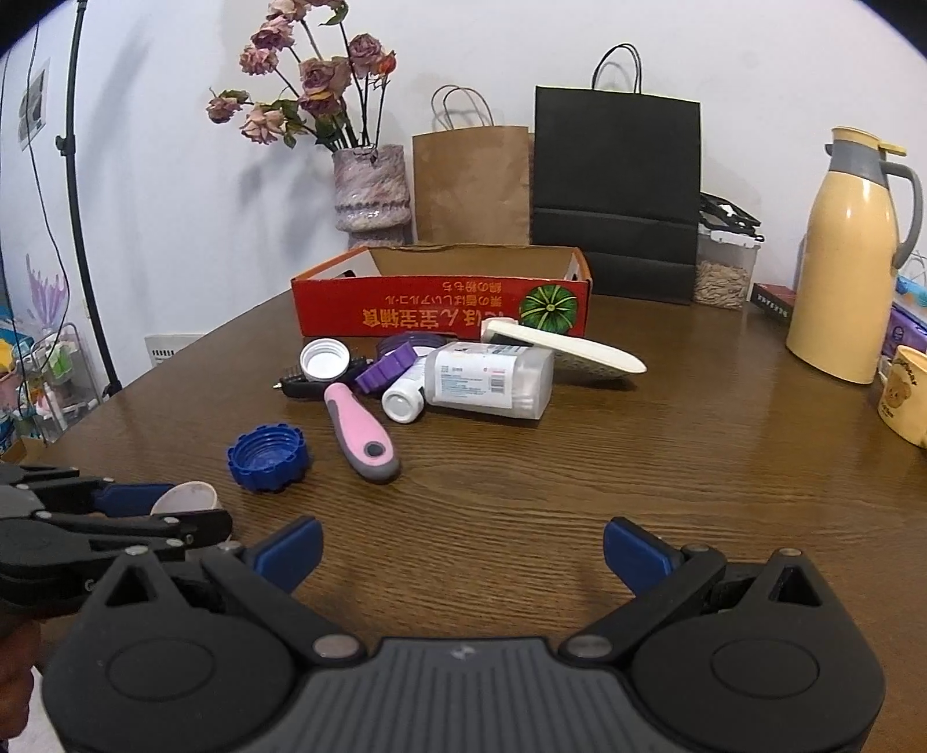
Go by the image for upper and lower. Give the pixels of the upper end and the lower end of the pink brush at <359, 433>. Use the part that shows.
<332, 384> and <388, 482>
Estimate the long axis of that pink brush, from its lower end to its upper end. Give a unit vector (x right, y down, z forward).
(-0.49, -0.44, 0.75)
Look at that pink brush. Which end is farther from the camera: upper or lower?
The upper end
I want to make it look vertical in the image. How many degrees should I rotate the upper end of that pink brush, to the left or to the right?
Turn it 30° to the right
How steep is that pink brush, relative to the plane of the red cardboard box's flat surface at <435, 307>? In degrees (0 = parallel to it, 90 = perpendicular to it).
50°
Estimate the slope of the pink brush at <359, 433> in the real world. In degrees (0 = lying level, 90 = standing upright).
4°
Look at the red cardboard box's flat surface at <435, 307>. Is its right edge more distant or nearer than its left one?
Nearer
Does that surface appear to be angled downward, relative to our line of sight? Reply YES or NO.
YES
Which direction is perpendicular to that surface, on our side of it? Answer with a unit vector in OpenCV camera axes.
(-0.18, 0.49, -0.86)
